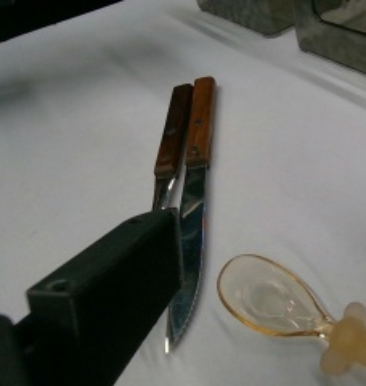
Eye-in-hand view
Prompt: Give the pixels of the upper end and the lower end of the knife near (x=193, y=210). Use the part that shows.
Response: (x=205, y=76) and (x=182, y=352)

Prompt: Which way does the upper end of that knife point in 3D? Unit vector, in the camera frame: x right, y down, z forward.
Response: (0.08, -0.74, 0.66)

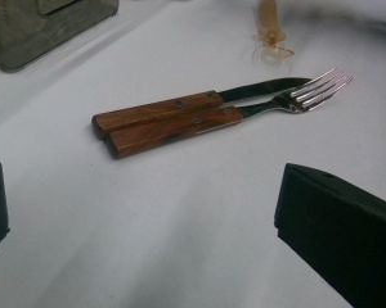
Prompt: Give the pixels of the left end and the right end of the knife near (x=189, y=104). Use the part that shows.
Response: (x=92, y=126) and (x=309, y=78)

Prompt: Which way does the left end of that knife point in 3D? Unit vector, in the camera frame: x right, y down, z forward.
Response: (-0.77, 0.24, -0.60)

